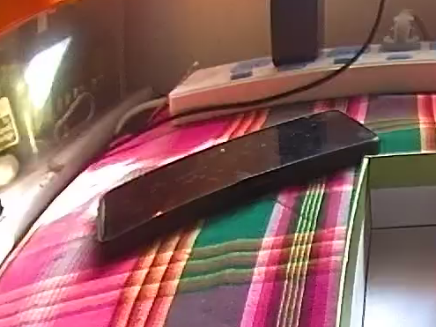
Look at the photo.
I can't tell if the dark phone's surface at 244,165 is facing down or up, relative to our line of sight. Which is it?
up
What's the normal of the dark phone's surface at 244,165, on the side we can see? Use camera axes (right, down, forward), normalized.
x=-0.23, y=-0.91, z=-0.35
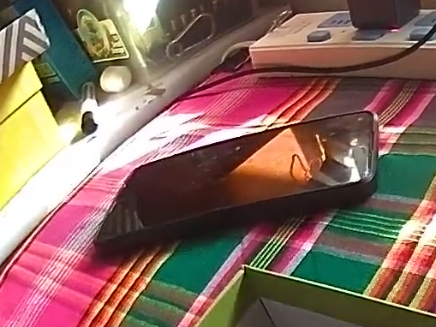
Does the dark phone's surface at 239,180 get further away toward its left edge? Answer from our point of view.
yes
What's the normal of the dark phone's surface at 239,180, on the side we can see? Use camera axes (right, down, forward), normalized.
x=-0.38, y=-0.80, z=-0.46
